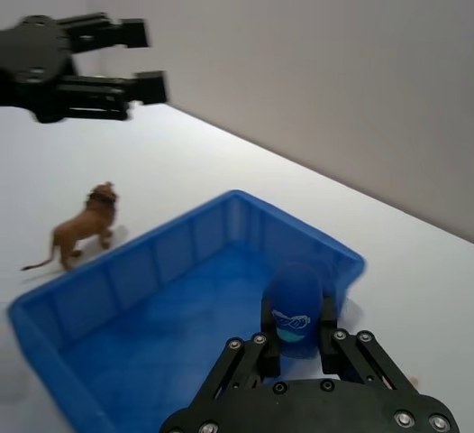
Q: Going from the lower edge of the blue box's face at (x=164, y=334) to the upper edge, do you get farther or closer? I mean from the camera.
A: Farther.
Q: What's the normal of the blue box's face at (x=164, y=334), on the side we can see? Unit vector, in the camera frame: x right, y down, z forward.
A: (0.01, -0.78, -0.63)
